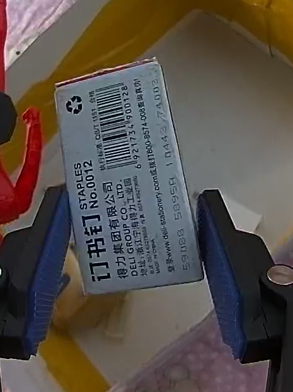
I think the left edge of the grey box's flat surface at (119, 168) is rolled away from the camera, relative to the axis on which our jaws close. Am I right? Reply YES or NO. YES
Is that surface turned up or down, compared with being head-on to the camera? Up.
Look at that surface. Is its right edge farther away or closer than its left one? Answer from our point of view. Closer.
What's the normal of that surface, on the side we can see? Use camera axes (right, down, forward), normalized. [-0.20, -0.09, -0.98]
